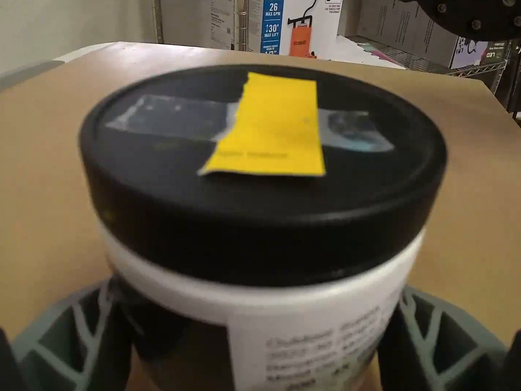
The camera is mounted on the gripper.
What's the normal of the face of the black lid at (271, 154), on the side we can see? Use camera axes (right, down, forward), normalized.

[0.04, -0.78, -0.63]

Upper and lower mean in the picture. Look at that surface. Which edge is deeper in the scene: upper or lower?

upper

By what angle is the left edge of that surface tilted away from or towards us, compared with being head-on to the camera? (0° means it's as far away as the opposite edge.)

towards by 6°

